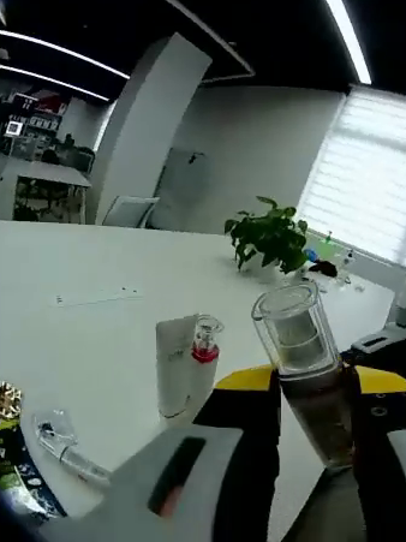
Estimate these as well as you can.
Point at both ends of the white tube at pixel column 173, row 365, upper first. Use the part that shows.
column 177, row 311 and column 174, row 418
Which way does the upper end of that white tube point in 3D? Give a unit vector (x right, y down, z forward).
x=0.19, y=-0.94, z=-0.30
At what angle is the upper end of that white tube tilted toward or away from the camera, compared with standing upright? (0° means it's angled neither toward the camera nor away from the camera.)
Away from the camera by 3 degrees.
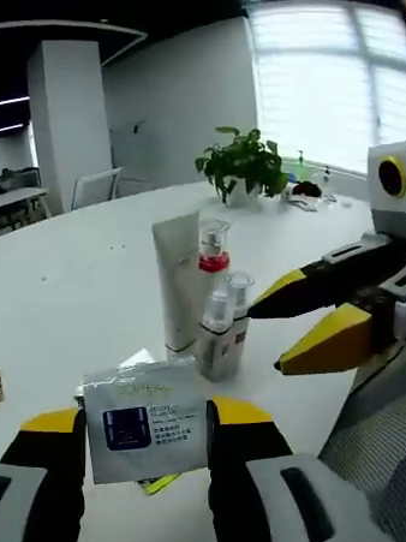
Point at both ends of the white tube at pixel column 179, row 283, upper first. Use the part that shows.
column 175, row 212 and column 181, row 354
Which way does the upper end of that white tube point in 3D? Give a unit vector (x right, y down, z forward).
x=0.00, y=-0.90, z=-0.43
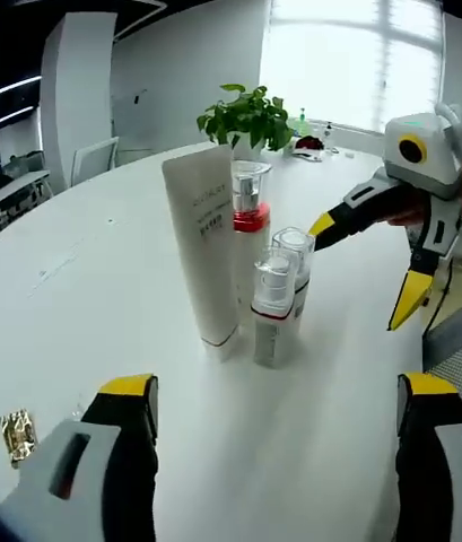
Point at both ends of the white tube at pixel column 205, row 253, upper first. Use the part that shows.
column 197, row 148 and column 222, row 358
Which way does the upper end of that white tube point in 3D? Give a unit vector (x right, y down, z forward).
x=-0.05, y=-0.80, z=-0.59
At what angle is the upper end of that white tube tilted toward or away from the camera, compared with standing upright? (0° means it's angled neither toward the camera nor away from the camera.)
Away from the camera by 2 degrees.
